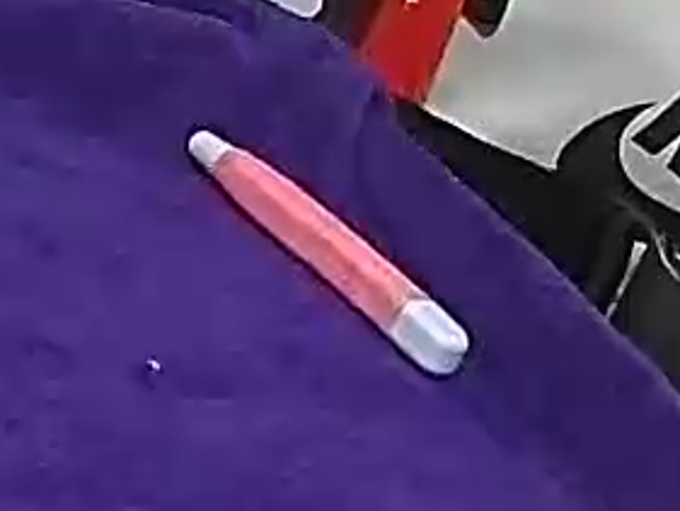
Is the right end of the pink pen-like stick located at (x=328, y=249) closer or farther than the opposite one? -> closer
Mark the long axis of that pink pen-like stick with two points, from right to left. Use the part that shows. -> (x=459, y=369) and (x=190, y=137)
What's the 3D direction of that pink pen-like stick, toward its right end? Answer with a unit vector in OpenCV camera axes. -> [0.70, 0.55, -0.46]
